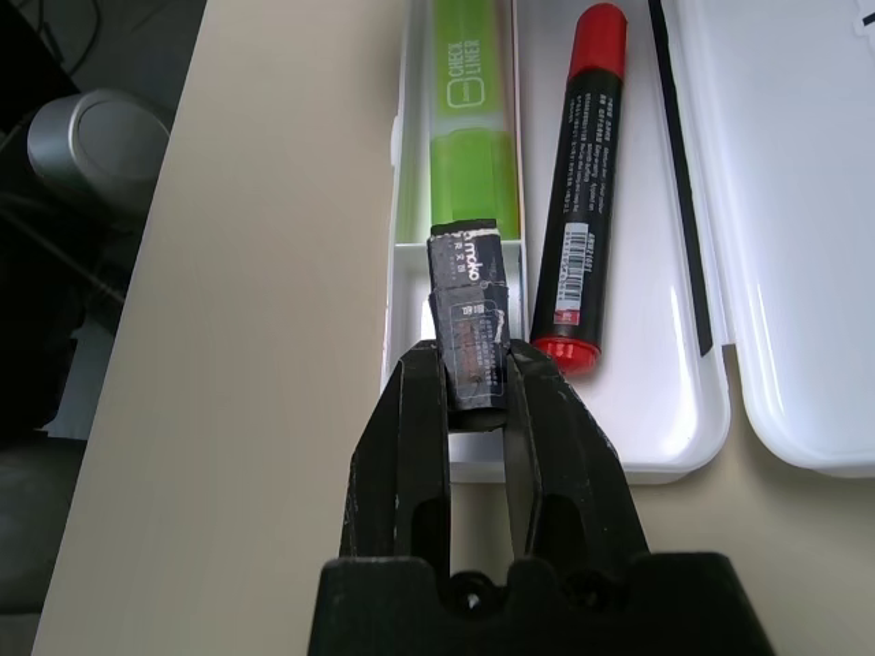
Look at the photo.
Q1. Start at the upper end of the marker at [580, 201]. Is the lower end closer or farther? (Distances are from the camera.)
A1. Closer

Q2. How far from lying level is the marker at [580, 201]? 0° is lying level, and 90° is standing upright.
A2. 0°

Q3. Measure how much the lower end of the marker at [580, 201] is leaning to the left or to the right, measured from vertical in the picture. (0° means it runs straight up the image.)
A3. 6° left

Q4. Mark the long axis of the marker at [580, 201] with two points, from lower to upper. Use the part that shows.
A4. [561, 373] and [601, 3]

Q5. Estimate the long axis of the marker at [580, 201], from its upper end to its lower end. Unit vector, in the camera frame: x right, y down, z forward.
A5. x=-0.18, y=0.94, z=-0.30

